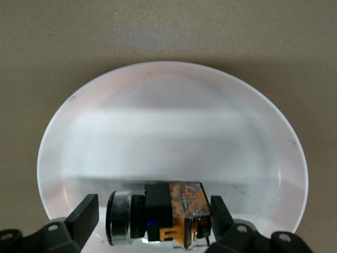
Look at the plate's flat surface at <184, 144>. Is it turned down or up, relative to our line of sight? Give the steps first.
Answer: Normal (right, down, forward): (-0.08, 0.35, -0.93)
Result: down
